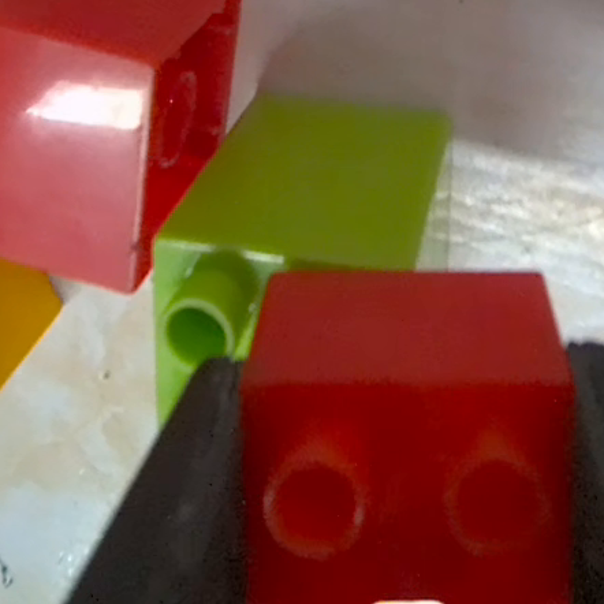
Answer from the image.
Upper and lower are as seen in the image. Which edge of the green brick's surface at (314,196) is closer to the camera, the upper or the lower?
The lower edge
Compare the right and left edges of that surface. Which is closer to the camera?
The left edge
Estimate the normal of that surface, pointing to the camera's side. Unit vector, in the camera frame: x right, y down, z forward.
x=0.07, y=-0.79, z=-0.60
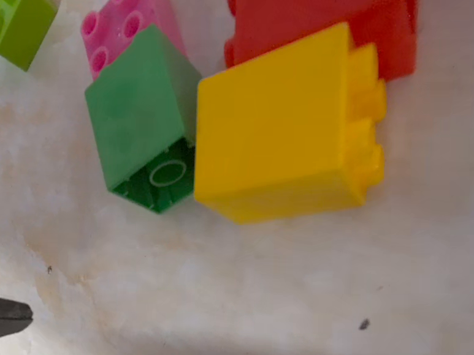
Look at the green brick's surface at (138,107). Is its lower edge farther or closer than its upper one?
Closer
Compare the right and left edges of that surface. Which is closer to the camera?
The right edge
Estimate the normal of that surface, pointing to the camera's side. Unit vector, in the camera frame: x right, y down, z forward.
x=-0.40, y=-0.33, z=-0.85
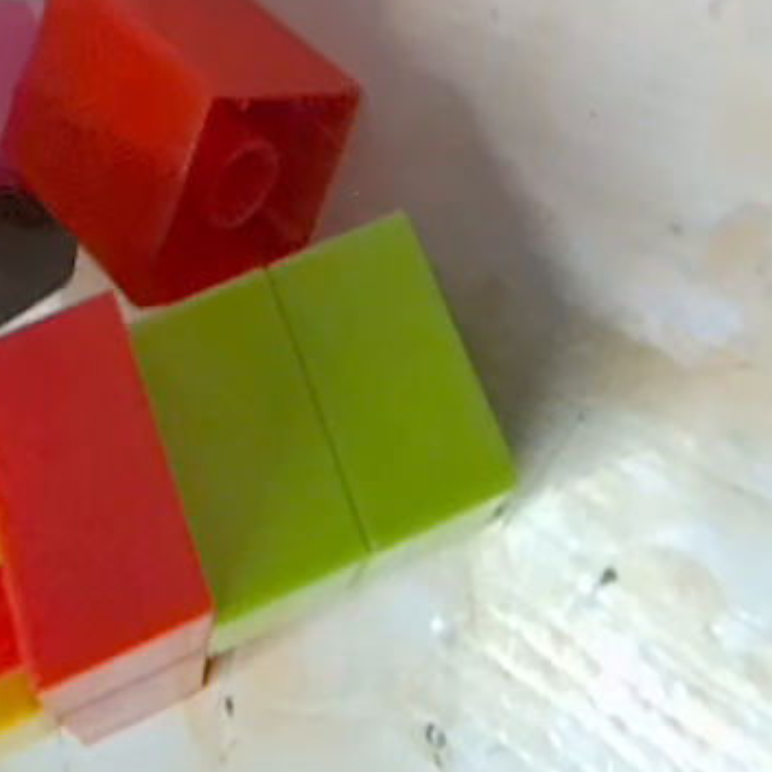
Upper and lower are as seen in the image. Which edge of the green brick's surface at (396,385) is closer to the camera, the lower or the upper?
The lower edge
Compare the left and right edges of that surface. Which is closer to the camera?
The left edge
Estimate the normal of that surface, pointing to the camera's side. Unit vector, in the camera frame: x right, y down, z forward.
x=0.36, y=-0.30, z=-0.89
